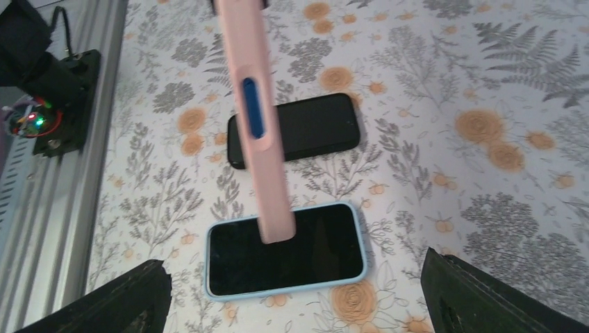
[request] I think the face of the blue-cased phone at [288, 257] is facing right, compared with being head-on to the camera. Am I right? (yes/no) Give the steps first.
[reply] Normal (right, down, forward): (-0.19, -0.47, -0.86)
Result: no
